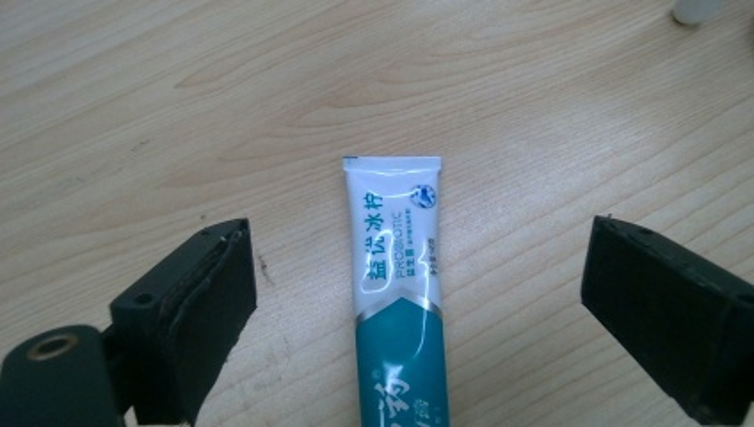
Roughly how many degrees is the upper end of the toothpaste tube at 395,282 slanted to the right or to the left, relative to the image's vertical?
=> Left by 5 deg
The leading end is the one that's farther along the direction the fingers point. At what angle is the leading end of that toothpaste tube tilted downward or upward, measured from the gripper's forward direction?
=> Up by 49 deg
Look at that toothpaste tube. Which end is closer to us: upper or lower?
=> Lower
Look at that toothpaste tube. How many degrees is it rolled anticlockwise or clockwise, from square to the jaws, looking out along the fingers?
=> Anticlockwise by 5 deg
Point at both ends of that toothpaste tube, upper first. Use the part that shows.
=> 385,154 and 407,426
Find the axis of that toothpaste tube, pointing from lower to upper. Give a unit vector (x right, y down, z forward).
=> (-0.06, -0.92, 0.39)
